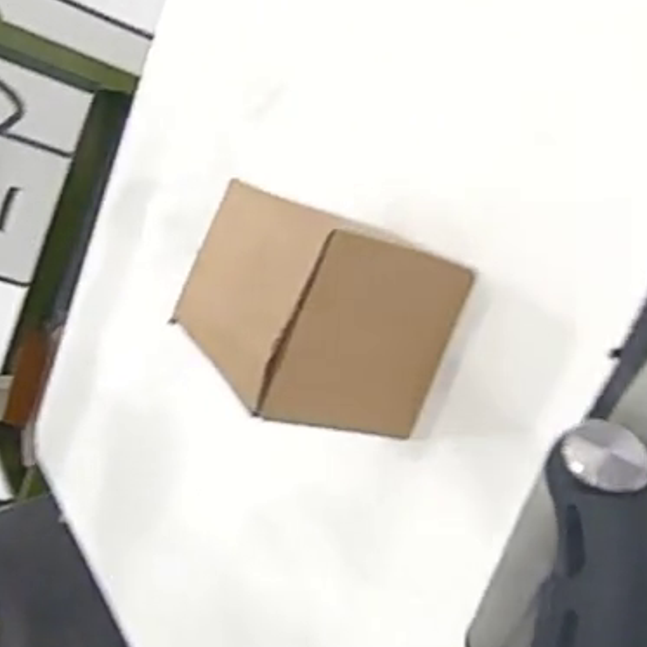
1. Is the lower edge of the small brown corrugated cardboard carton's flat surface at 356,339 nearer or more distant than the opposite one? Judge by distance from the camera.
more distant
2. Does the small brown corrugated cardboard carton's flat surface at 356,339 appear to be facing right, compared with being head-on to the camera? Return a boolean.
true
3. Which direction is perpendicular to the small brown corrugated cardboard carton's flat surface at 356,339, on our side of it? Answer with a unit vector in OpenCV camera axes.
[0.51, 0.37, -0.78]
